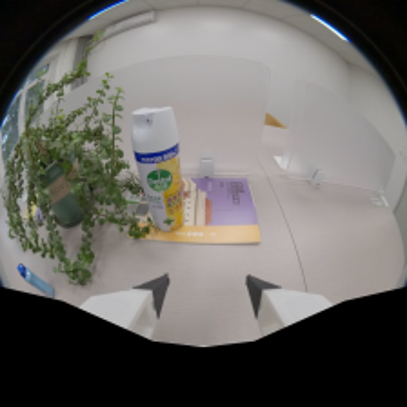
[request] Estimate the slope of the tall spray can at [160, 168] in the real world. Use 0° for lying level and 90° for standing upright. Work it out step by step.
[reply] Ends: lower [172, 230]; upper [152, 107]
Axis, upper to lower (right, down, forward): (-0.01, 0.74, 0.68)
Up: (0.01, -0.70, -0.71)
Result: 87 deg.
